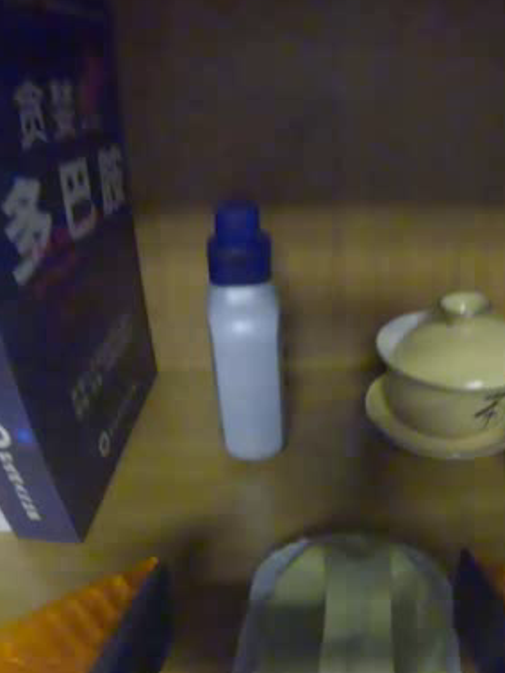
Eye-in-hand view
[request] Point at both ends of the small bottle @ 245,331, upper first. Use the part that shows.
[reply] 237,202 and 255,459
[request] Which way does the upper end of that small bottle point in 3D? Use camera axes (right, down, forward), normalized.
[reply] (-0.06, -0.94, -0.33)
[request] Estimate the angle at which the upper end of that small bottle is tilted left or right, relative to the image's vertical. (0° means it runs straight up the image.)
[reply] Left by 4°
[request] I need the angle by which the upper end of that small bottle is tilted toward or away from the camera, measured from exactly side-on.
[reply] Toward the camera by 20°
